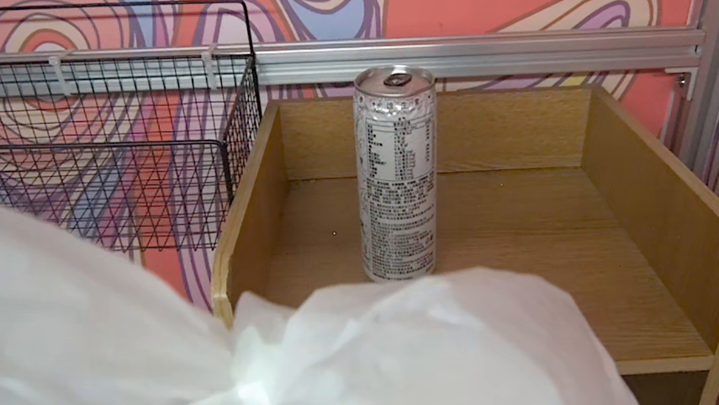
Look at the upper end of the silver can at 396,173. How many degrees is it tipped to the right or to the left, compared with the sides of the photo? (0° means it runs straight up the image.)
to the left by 2 deg
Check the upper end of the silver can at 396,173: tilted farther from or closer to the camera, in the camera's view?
closer to the camera
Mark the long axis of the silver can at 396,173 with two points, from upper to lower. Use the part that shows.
392,66 and 400,280
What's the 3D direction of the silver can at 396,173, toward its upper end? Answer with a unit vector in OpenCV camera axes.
(-0.07, -0.88, -0.48)
